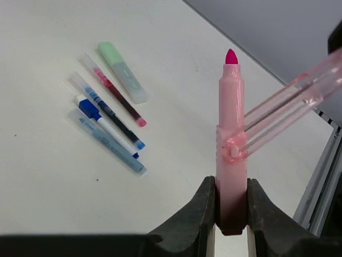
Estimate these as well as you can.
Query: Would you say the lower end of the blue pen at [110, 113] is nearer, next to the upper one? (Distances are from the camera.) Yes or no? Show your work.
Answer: Ends: lower [142, 148]; upper [73, 74]
Axis, upper to lower (right, down, forward): [0.66, 0.70, -0.28]
Result: Yes.
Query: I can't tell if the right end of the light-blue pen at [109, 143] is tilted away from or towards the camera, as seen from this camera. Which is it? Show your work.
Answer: Ends: right [144, 172]; left [71, 112]
Axis, left to right (right, down, forward): [0.75, 0.61, -0.26]
Result: Towards.
